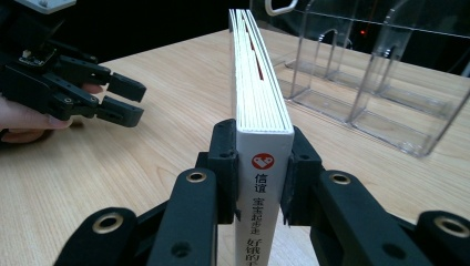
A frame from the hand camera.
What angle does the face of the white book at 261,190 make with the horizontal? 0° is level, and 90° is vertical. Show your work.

Normal (right, down, forward): (0.02, 0.52, -0.85)
Up: (-0.01, -0.79, -0.61)
Result: 84 degrees

